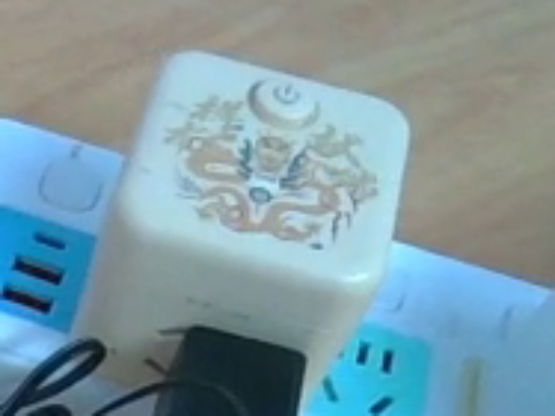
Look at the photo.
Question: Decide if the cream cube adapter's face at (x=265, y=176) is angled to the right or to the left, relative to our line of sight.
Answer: to the right

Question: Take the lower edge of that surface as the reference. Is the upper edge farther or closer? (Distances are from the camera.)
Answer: farther

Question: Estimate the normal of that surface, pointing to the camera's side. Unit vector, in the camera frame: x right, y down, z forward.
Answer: [0.29, -0.63, -0.72]

